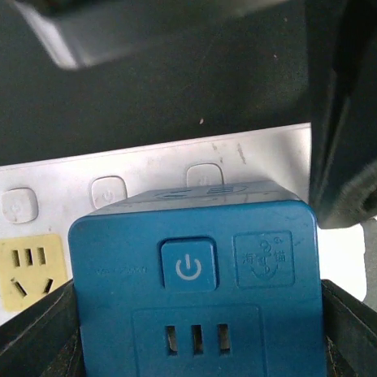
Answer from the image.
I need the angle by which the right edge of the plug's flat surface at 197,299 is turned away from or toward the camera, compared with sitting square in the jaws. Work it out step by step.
Normal (right, down, forward): [-0.15, 0.09, -0.99]
Line between the fingertips: [1.00, 0.00, -0.05]
Result: 5° toward the camera
